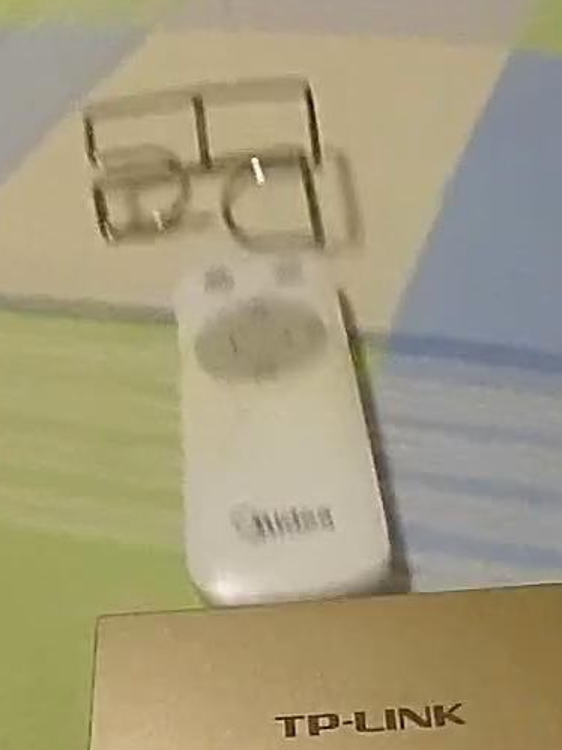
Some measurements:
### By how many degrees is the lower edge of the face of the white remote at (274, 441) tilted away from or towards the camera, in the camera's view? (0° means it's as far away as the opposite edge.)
45° towards

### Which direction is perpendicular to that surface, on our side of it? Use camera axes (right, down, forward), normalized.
x=-0.13, y=-0.74, z=-0.66

